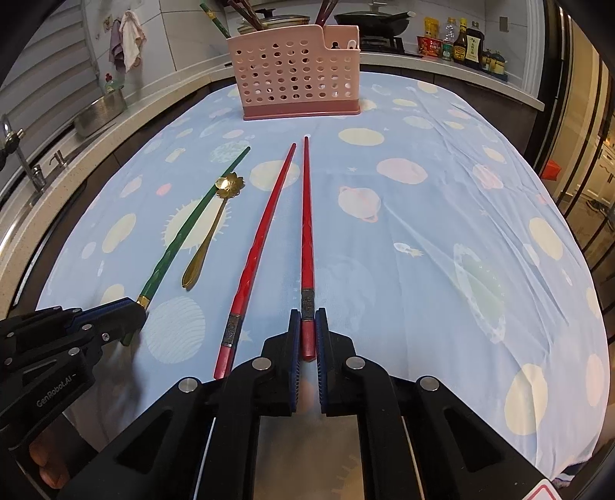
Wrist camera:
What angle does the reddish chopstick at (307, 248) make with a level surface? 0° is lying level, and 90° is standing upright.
0 degrees.
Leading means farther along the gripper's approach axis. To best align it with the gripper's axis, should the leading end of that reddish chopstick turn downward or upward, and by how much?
Turn it 39 degrees down.
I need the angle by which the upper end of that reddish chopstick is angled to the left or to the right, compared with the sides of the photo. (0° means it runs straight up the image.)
1 degree left.
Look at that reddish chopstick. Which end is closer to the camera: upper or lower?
Lower.
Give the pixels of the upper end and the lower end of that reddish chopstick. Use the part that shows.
(306, 136) and (308, 361)
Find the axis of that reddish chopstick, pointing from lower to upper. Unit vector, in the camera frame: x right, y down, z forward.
(-0.01, -0.79, 0.62)
